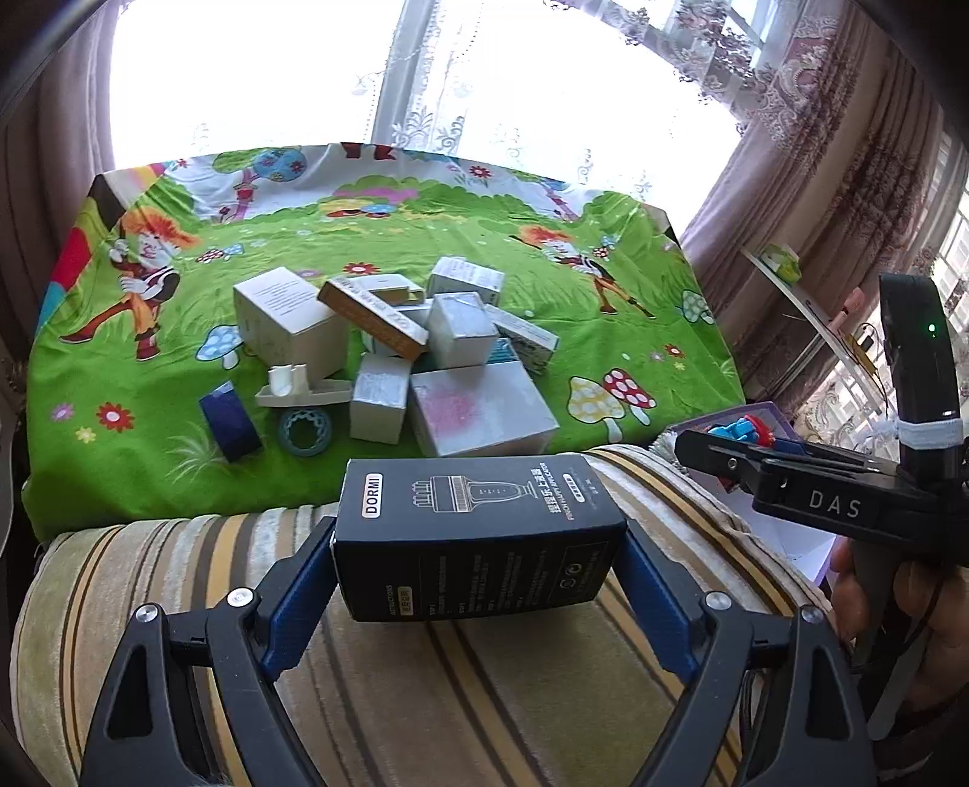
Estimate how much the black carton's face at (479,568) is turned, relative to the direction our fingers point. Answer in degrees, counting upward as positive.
-10
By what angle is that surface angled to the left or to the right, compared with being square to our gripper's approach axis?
Right by 10 deg.
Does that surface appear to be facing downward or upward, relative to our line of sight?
Down.
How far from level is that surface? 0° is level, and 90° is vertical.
63 deg.
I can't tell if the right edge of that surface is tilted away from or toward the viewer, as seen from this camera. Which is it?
Away.
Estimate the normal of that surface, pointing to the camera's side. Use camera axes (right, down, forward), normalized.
x=0.19, y=0.36, z=-0.91
